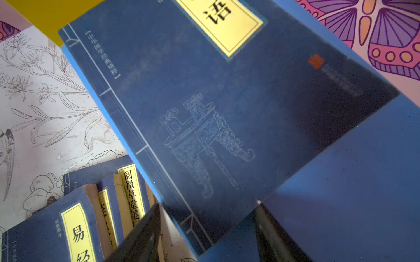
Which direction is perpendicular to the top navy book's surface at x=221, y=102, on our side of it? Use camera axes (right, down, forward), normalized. (-0.10, -0.16, -0.98)
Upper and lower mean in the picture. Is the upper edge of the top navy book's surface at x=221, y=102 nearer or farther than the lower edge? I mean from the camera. Farther.
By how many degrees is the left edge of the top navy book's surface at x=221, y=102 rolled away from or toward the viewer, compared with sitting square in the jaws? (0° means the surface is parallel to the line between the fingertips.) 7 deg away.
